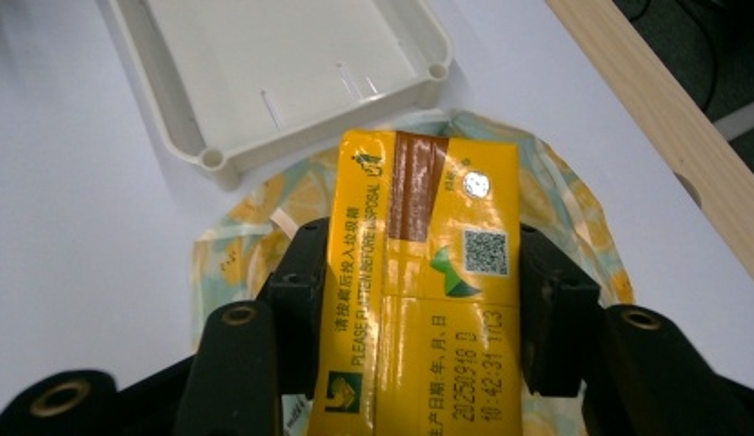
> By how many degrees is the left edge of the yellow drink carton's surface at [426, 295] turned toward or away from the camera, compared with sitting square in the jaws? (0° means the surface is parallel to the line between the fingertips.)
Toward by 1°.
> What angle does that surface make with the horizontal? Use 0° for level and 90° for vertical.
4°.
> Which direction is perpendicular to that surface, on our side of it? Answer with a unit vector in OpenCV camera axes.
[0.02, -0.32, -0.95]
